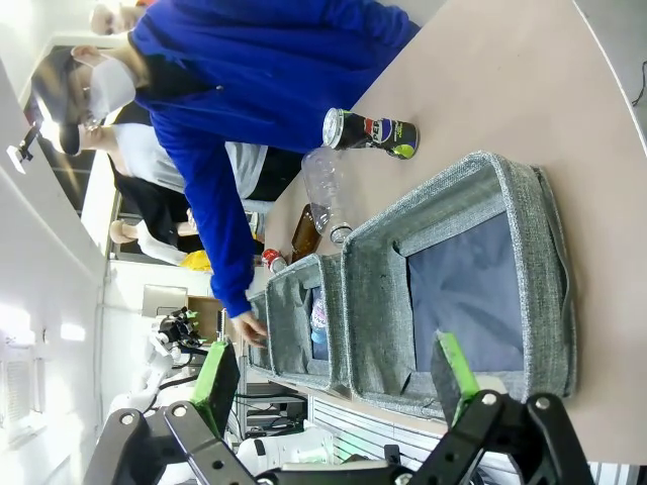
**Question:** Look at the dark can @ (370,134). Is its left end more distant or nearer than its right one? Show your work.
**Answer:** Ends: left (323,126); right (418,142)
Axis, right to left (right, down, forward): (-0.94, -0.03, -0.33)
Result: nearer

